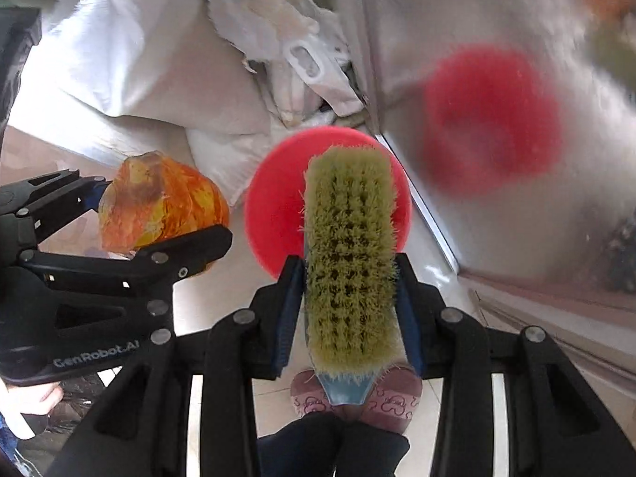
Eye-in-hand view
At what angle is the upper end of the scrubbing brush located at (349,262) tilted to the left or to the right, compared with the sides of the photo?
2 degrees left
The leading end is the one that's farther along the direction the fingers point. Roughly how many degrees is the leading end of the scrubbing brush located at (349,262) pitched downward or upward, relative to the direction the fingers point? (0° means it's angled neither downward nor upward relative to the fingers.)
63 degrees up
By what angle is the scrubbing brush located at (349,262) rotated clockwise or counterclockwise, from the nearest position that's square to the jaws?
2 degrees CCW
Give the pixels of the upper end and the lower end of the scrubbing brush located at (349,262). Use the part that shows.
(346,146) and (352,377)
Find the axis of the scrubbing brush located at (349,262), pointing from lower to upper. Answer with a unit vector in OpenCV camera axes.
x=-0.01, y=-1.00, z=0.03
